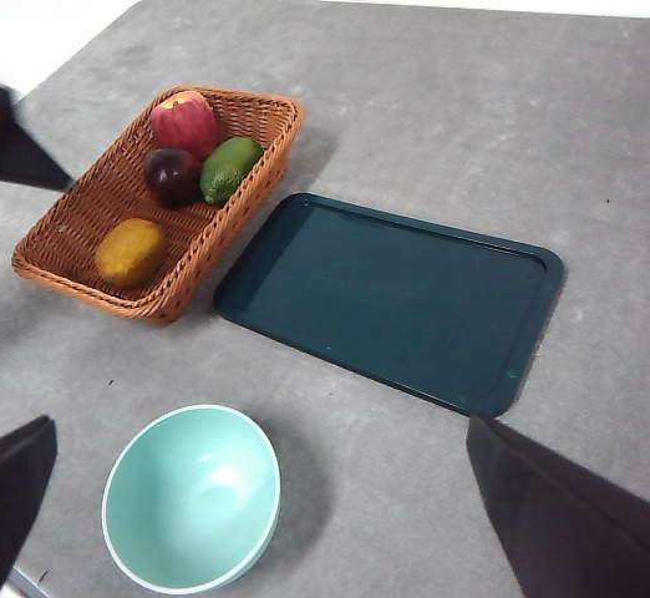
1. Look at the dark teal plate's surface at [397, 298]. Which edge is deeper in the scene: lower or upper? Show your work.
Normal (right, down, forward): [-0.16, -0.59, -0.79]
Result: the upper edge
